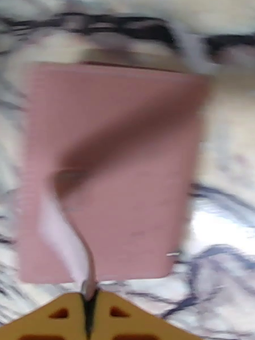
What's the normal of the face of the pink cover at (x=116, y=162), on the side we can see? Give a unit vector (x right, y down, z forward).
x=0.33, y=0.36, z=-0.87

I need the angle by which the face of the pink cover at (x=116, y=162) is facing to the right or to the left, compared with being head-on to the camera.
to the right by 19°

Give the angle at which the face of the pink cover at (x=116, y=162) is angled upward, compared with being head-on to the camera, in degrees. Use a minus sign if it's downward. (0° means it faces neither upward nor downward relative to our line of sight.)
-21

